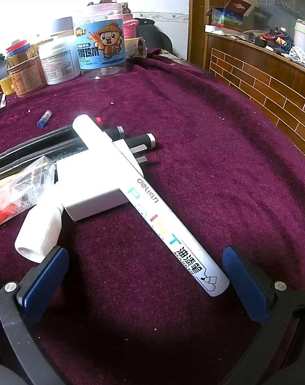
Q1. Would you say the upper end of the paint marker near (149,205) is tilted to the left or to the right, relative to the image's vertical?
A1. left

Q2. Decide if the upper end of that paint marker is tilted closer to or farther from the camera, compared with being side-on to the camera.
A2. farther

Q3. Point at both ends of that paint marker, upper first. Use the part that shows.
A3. (76,117) and (222,292)

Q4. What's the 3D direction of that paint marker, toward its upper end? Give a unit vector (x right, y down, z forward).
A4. [-0.64, -0.75, 0.17]

